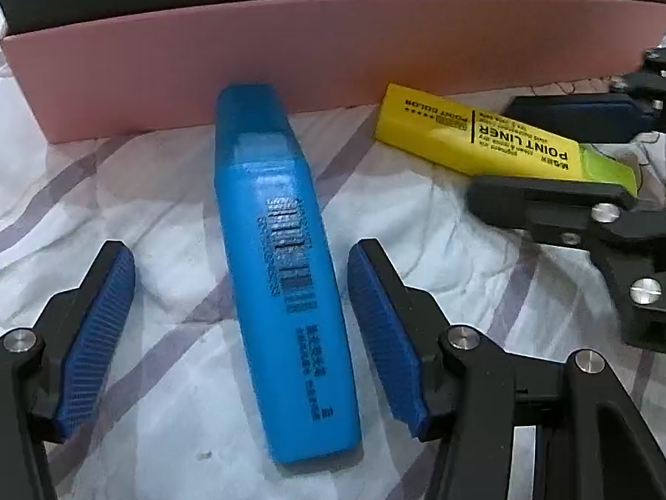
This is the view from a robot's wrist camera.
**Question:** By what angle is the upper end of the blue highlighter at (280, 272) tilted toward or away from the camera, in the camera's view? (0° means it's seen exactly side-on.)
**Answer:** away from the camera by 15°

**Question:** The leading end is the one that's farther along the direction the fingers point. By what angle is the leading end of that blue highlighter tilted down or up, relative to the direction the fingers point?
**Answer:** up by 43°

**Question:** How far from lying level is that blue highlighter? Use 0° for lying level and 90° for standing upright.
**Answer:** 7°

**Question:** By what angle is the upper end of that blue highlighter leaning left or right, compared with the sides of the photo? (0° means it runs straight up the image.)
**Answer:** left by 11°

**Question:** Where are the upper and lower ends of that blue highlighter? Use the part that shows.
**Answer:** (241, 84) and (316, 457)

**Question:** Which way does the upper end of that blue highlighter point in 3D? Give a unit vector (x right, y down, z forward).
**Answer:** x=-0.24, y=-0.94, z=0.24

